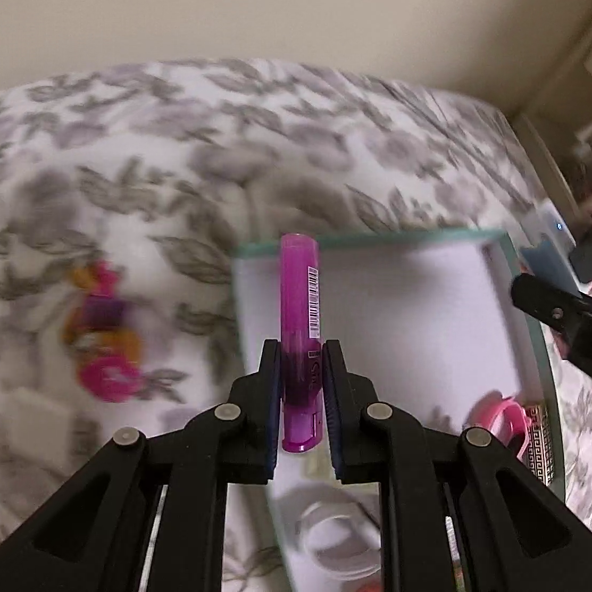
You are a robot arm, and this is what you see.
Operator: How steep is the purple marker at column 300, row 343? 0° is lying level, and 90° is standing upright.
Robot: 12°
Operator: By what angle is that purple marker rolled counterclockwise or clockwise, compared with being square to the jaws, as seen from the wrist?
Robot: 2° counterclockwise
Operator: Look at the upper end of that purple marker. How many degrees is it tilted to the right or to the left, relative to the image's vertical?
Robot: 2° to the left
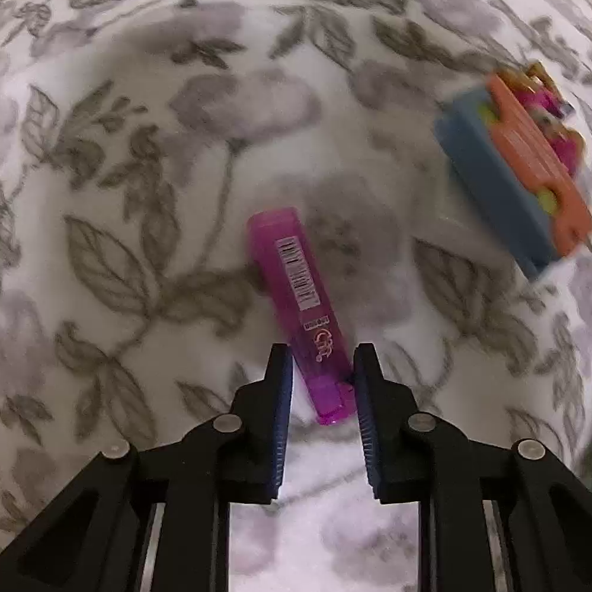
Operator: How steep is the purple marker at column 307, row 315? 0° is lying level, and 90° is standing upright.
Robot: 4°
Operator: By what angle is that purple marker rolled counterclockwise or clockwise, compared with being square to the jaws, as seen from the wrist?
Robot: 20° counterclockwise
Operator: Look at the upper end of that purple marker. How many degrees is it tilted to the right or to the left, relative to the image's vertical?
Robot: 19° to the left
